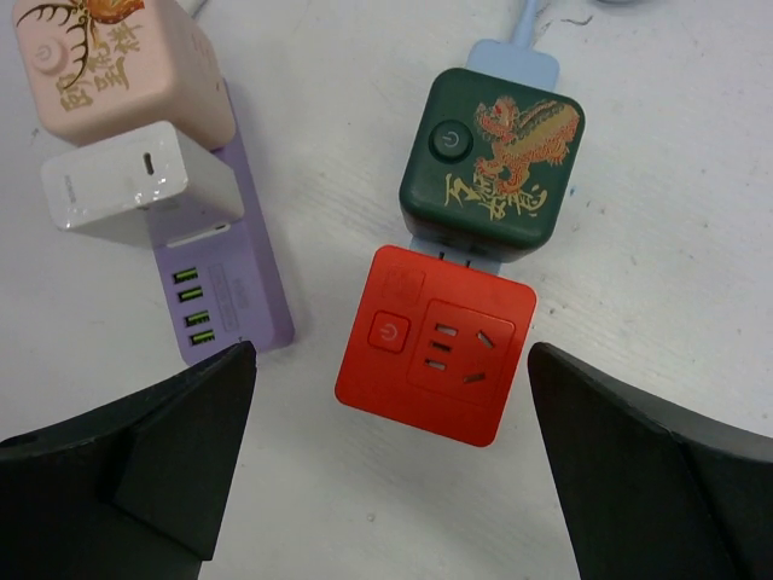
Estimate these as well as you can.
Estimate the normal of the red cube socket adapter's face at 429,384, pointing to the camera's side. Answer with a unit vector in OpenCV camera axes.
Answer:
[-0.07, -0.03, -1.00]
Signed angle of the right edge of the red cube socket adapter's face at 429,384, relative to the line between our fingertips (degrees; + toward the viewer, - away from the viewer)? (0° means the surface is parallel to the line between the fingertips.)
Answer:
2
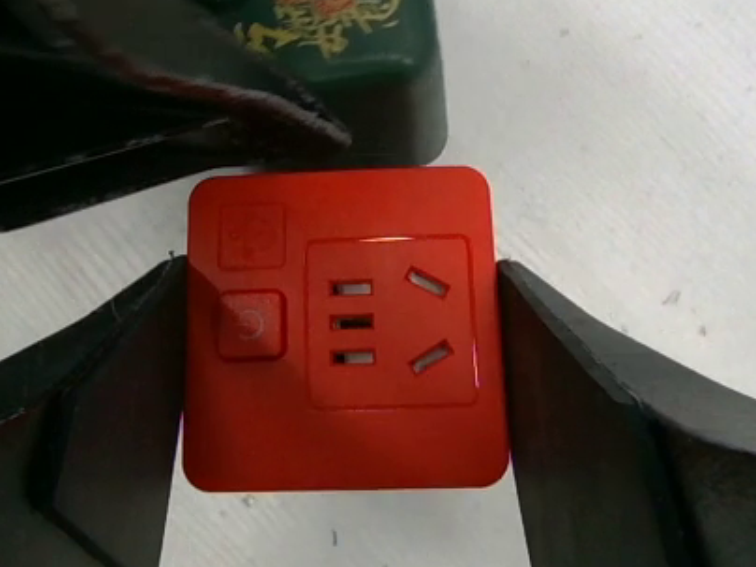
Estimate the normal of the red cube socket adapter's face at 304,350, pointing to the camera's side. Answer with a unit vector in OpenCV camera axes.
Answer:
[-0.01, -0.07, -1.00]
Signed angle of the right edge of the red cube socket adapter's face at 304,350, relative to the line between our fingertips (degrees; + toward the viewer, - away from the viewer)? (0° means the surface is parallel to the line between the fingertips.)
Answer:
2
